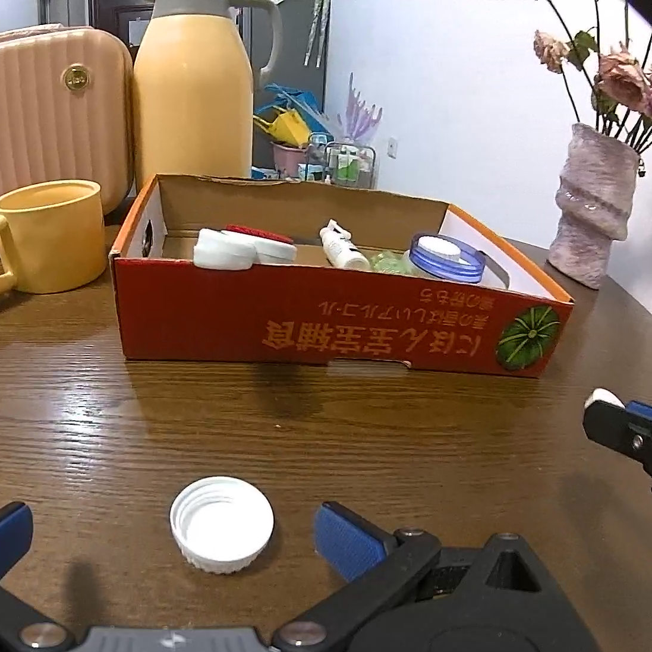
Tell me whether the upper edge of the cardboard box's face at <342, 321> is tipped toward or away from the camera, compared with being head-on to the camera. Toward.
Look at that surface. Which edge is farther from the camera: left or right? Right.
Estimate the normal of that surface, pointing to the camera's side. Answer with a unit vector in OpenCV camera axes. (0.20, 0.57, -0.79)
